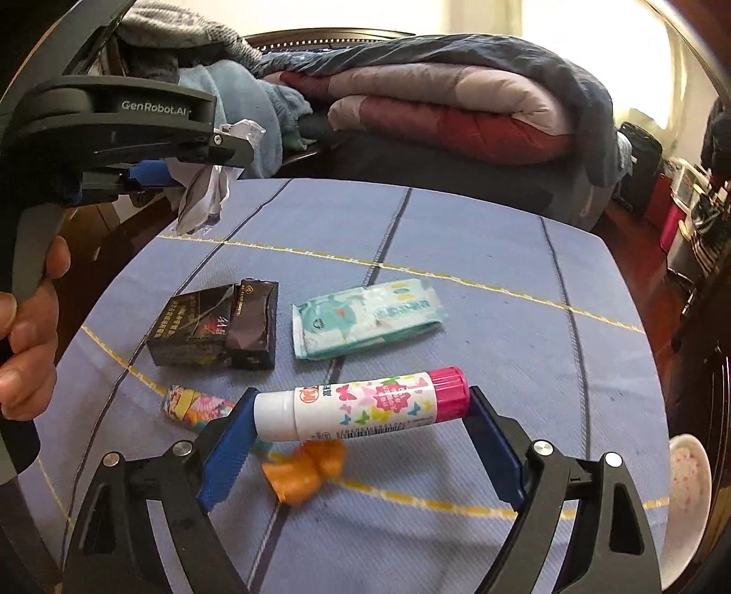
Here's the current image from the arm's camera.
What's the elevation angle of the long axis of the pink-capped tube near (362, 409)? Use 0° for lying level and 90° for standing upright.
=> 2 degrees.
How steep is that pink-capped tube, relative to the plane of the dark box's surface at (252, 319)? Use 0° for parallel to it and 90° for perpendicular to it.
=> 3 degrees.
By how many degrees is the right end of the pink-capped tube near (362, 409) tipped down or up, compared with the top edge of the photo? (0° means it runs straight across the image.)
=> Up by 7 degrees.
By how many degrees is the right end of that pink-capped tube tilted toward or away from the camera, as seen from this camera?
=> Away by 2 degrees.
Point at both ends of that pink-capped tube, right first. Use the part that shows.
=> (468, 390) and (254, 417)
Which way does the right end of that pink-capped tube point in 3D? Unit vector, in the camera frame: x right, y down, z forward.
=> [0.99, -0.11, 0.09]
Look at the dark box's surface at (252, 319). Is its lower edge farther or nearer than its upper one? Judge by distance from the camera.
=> Nearer.
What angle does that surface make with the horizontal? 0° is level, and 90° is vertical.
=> 5 degrees.
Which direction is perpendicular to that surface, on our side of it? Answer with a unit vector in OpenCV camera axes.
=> [0.05, -0.66, -0.75]
